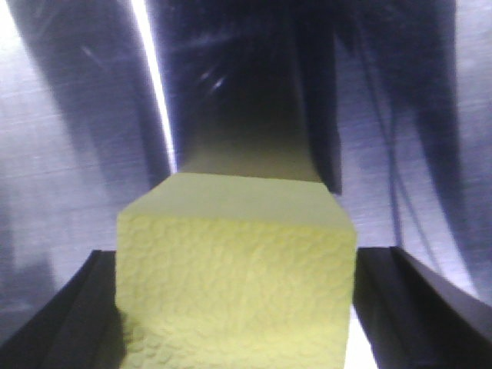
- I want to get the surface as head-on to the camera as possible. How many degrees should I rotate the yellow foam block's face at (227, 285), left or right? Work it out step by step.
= Normal (right, down, forward): x=-0.03, y=0.06, z=-1.00
Result: turn it 5 degrees right
